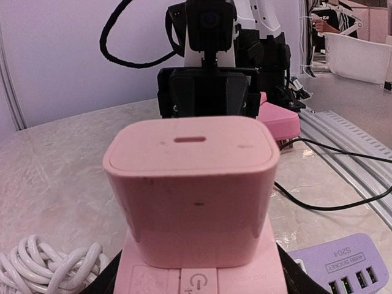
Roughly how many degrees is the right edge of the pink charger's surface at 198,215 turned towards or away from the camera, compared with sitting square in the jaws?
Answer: 1° towards the camera
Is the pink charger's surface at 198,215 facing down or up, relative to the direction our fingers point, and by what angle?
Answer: 4° down
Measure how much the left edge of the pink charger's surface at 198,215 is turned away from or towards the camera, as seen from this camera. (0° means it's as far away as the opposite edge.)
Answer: 1° away from the camera
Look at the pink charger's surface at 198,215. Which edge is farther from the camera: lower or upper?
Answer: the lower edge
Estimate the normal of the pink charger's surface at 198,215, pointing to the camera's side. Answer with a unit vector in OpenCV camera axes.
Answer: (-0.01, 0.50, -0.87)
